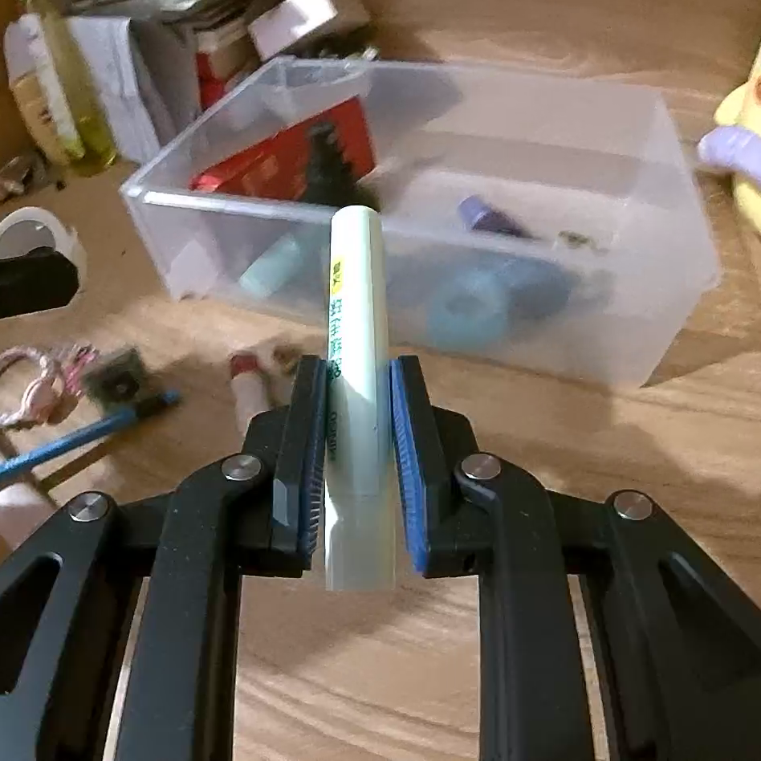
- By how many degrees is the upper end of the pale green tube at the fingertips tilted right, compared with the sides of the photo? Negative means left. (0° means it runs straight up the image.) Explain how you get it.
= Ends: upper (356,205); lower (364,590)
Result: -1
